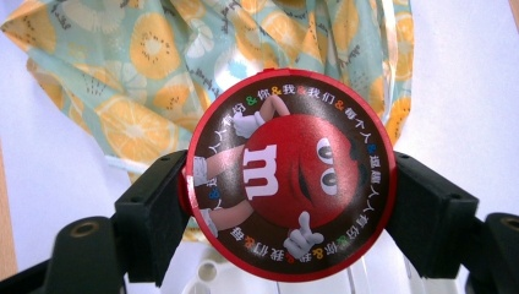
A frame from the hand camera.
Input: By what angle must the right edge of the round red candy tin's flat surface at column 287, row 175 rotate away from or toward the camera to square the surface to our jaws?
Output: 0 degrees.
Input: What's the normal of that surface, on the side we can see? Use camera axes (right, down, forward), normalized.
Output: x=0.00, y=-0.02, z=-1.00
